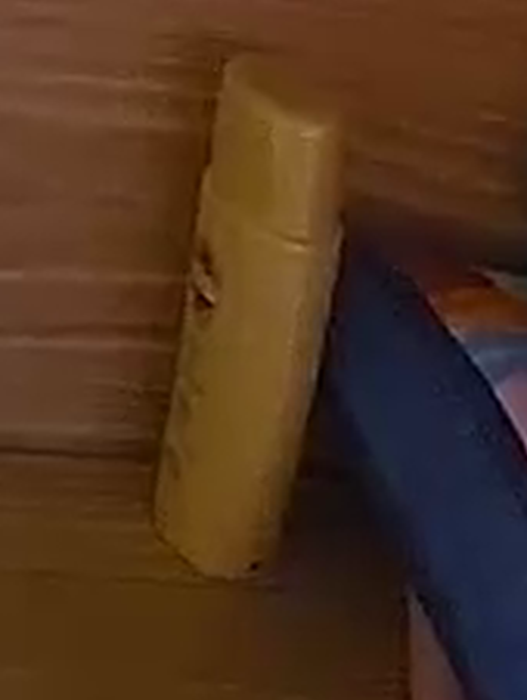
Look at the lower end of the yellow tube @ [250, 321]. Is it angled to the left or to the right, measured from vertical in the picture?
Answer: Left.
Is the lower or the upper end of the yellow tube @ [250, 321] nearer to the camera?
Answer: Upper.
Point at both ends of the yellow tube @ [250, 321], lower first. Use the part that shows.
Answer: [204, 574] and [283, 67]
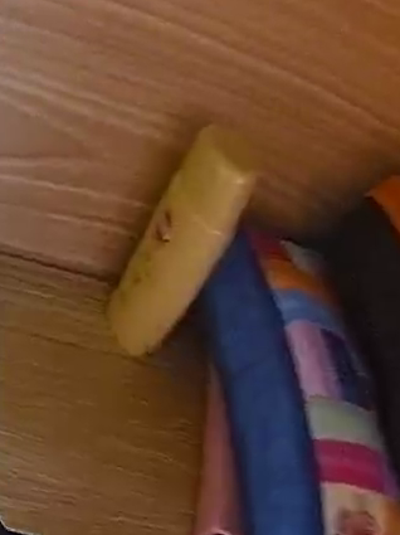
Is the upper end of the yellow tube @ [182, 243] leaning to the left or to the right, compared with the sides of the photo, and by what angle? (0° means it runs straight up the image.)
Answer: 28° right.
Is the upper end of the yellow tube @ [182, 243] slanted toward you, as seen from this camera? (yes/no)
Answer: Yes.
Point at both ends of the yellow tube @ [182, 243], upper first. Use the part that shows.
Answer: [235, 133] and [121, 350]
